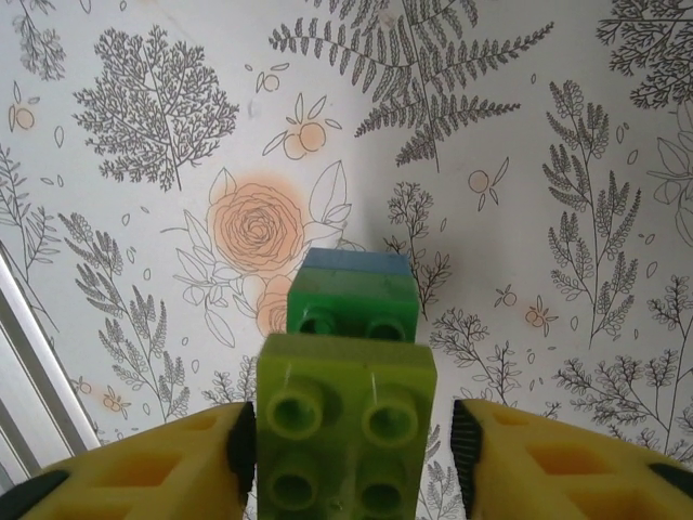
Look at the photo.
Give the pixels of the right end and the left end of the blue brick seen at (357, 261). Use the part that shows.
(411, 265) and (303, 258)
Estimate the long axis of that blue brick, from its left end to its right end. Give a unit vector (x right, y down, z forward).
x=1.00, y=0.06, z=0.00
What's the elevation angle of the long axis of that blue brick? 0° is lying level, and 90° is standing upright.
2°.
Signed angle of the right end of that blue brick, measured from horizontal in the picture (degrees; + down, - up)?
4
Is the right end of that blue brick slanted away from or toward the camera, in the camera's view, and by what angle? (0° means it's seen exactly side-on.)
Away by 1°.
